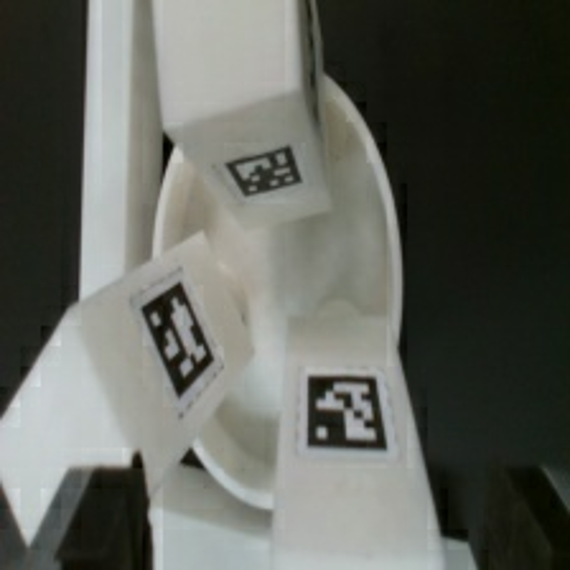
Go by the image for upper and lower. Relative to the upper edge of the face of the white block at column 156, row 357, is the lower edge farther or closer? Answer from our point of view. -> closer
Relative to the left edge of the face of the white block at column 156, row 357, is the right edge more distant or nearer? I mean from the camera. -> more distant
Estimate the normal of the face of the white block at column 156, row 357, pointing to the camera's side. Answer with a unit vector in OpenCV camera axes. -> x=0.71, y=-0.55, z=-0.44
